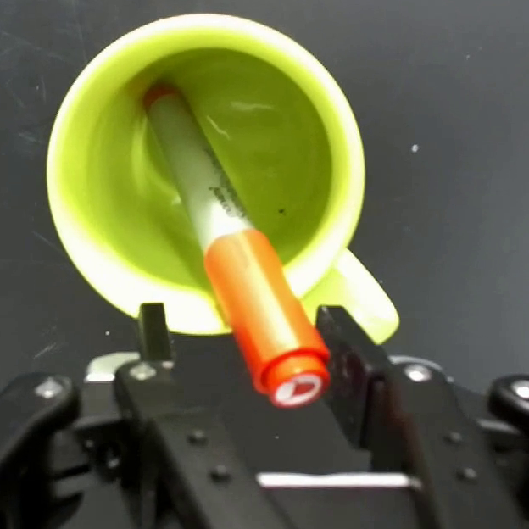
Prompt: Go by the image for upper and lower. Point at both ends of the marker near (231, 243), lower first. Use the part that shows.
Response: (308, 402) and (154, 85)

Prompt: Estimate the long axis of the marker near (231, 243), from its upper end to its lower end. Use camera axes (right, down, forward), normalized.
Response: [0.34, 0.67, -0.66]

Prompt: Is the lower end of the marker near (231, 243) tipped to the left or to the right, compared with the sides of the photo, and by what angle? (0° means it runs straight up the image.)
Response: 26 degrees right.

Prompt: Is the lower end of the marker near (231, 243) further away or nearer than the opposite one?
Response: Nearer.

